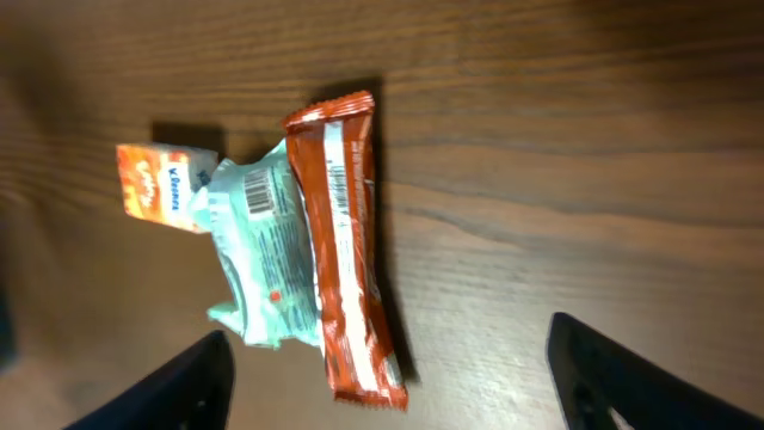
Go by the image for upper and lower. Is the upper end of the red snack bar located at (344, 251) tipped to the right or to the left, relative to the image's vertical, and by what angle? left by 8 degrees
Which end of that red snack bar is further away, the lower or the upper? lower
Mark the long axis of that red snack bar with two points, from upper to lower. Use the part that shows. (323, 96) and (366, 416)
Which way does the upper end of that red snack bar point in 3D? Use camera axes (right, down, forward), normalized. [-0.12, -0.98, -0.14]
